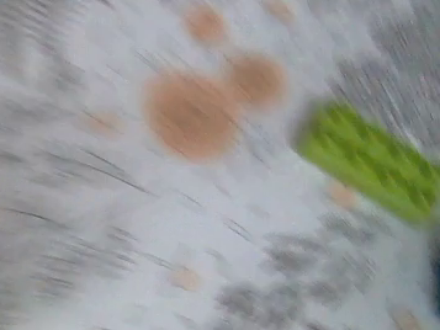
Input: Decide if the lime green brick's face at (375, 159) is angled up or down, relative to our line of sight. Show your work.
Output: Normal (right, down, forward): (0.37, -0.33, -0.87)
Result: up
